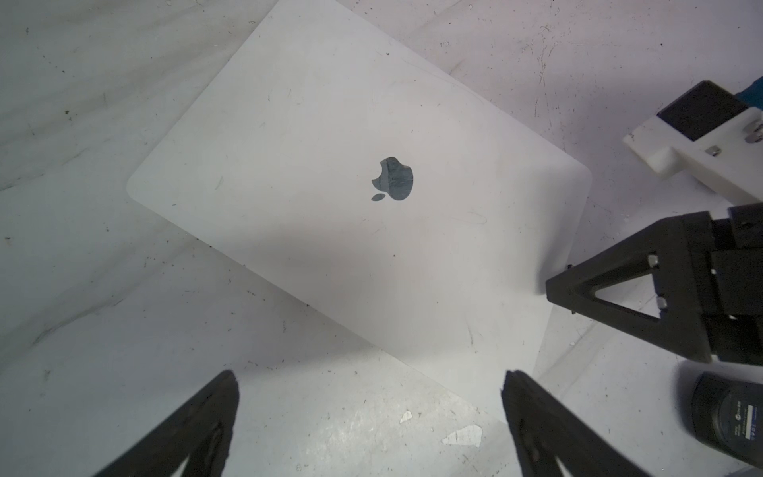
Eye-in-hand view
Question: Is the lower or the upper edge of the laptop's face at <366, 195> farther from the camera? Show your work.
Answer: Normal (right, down, forward): x=0.18, y=-0.21, z=-0.96
Result: upper

